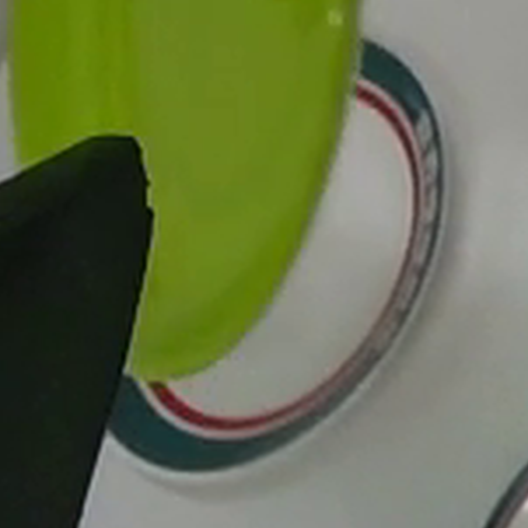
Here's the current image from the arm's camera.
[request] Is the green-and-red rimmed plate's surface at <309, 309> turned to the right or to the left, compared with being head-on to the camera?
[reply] to the left
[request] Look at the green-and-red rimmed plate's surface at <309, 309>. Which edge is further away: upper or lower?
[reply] the upper edge
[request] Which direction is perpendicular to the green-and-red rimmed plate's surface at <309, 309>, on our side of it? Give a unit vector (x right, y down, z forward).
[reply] (-0.63, -0.35, -0.69)
